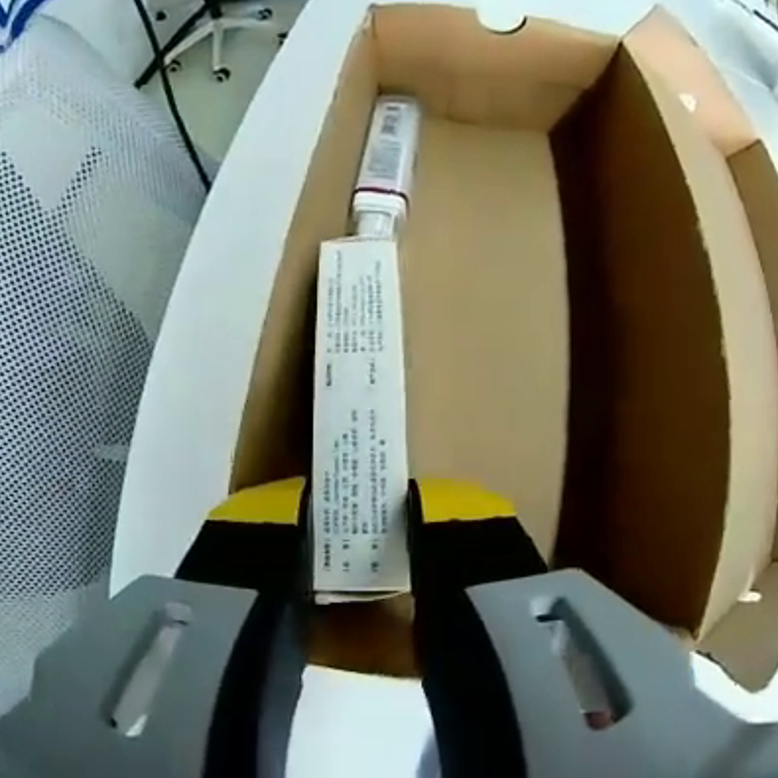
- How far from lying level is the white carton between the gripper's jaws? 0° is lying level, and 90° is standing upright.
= 9 degrees
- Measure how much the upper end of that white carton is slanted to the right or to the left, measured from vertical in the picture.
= 1 degree left
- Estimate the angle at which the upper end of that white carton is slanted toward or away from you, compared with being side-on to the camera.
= 20 degrees away
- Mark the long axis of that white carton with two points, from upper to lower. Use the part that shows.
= x=358, y=239 and x=365, y=601
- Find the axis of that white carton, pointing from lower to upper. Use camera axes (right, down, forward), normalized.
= x=-0.05, y=-0.94, z=0.35
